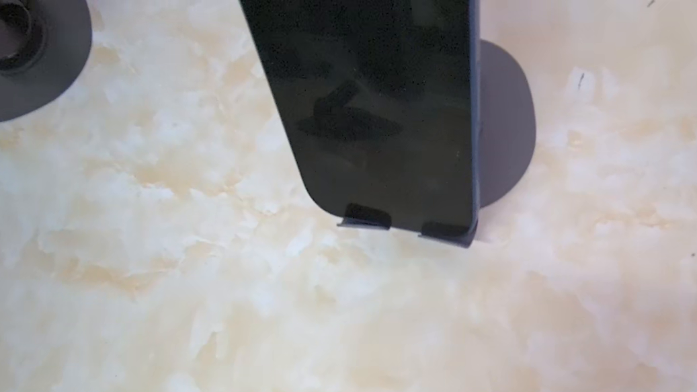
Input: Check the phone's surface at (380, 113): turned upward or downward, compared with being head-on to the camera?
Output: Downward.
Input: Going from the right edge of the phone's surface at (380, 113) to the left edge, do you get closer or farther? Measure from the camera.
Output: Farther.
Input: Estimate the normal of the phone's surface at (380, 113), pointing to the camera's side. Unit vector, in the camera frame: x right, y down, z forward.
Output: x=-0.41, y=0.62, z=-0.68
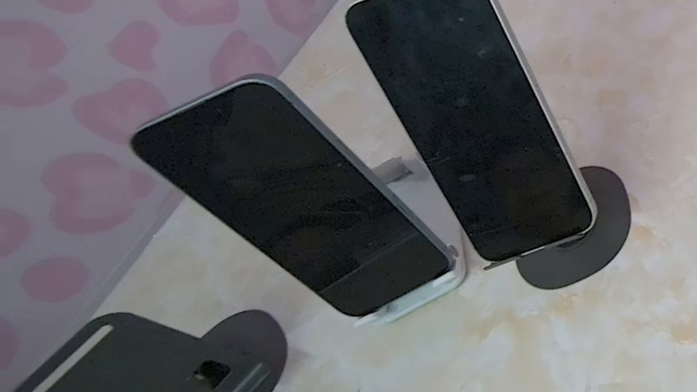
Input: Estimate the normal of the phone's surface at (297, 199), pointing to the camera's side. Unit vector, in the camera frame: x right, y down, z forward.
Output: x=-0.19, y=0.56, z=-0.81
